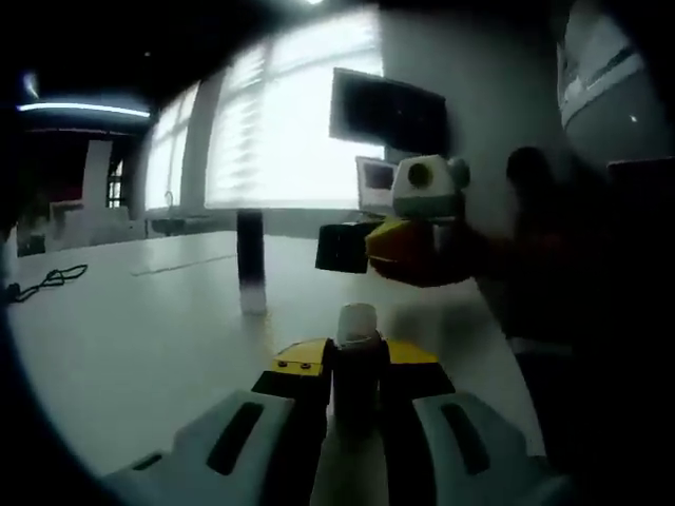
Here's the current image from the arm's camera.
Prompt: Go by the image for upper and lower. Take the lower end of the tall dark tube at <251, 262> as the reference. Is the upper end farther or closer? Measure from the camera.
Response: closer

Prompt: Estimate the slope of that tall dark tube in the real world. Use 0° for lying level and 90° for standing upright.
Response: 90°

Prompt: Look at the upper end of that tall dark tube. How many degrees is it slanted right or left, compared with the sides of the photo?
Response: left by 3°

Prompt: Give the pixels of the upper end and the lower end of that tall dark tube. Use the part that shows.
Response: <250, 210> and <255, 315>

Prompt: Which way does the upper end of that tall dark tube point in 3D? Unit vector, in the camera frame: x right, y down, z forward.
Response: x=0.03, y=-0.98, z=-0.18

